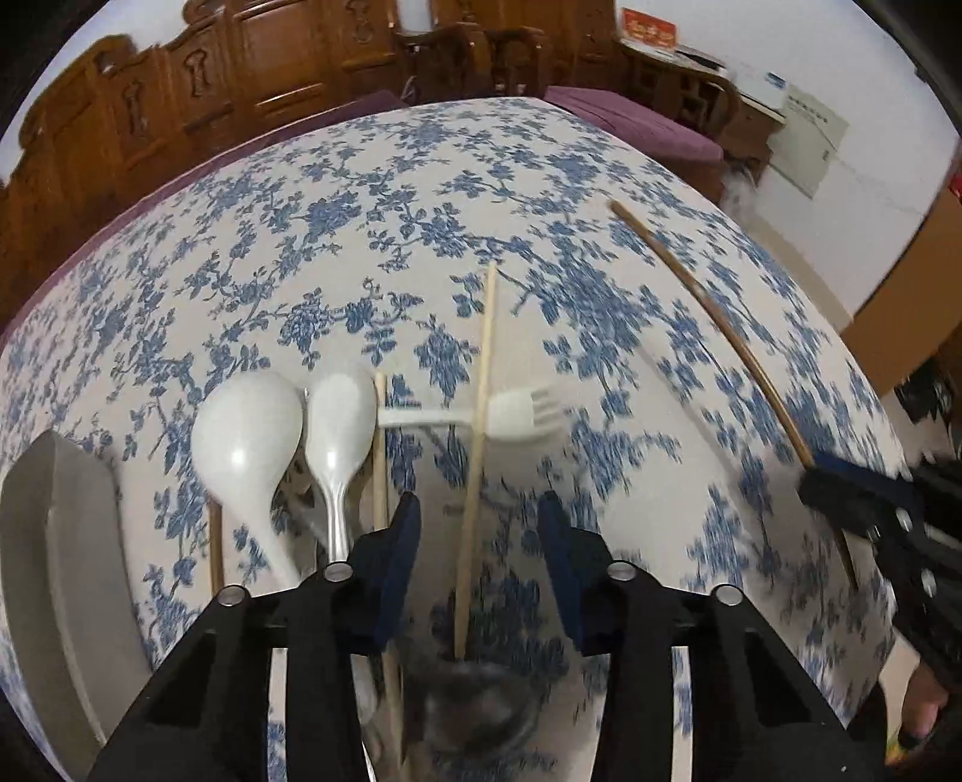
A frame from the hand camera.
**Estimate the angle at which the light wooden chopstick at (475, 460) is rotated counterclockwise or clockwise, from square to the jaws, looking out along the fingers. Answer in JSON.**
{"direction": "CW", "degrees": 7}

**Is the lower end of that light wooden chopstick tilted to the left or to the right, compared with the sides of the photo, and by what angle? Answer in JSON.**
{"direction": "left", "degrees": 5}

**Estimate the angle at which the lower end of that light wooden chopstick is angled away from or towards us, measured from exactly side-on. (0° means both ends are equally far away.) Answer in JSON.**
{"direction": "towards", "degrees": 27}

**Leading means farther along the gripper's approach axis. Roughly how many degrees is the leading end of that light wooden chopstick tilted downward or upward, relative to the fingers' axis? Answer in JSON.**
{"direction": "up", "degrees": 47}

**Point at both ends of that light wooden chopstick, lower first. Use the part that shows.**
(457, 659) and (494, 260)

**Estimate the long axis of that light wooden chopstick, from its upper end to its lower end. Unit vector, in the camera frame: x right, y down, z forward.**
x=-0.08, y=0.86, z=-0.51

